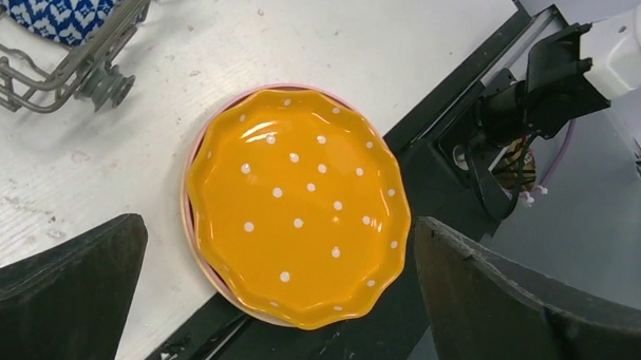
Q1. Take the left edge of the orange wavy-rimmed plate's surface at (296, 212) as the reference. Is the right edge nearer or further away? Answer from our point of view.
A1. further away

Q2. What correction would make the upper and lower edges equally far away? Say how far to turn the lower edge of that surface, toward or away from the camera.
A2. turn it 13 degrees away from the camera

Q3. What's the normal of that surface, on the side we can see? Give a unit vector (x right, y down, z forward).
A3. [0.47, -0.27, -0.84]

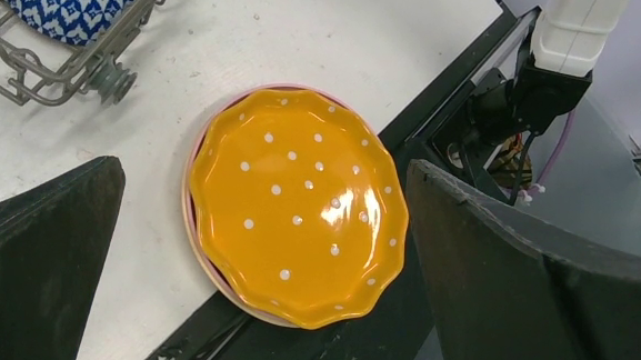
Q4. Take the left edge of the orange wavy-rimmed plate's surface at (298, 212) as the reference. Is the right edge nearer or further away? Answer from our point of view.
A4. further away

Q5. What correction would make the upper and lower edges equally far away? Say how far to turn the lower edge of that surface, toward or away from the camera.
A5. turn it 15 degrees away from the camera

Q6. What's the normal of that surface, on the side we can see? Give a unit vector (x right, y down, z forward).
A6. [0.49, -0.29, -0.82]

